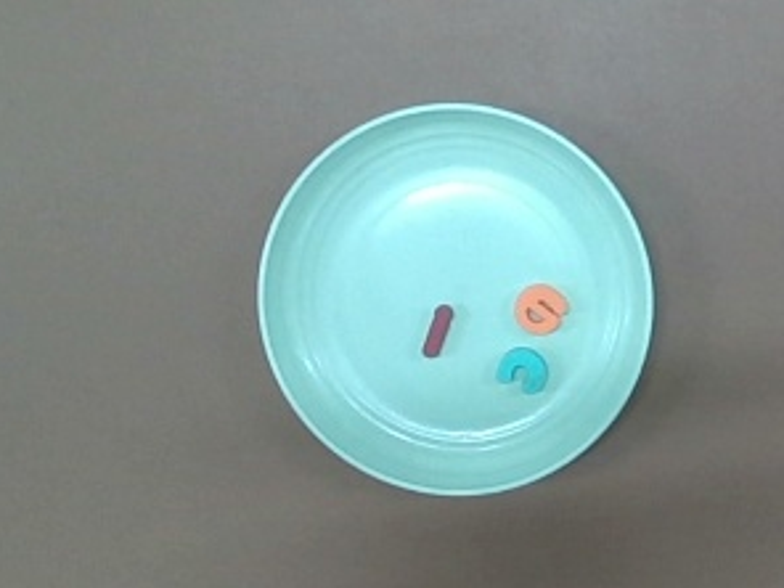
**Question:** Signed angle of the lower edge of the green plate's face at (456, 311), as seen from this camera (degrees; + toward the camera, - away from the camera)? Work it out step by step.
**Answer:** Normal (right, down, forward): (-0.18, 0.10, -0.98)
Result: -7

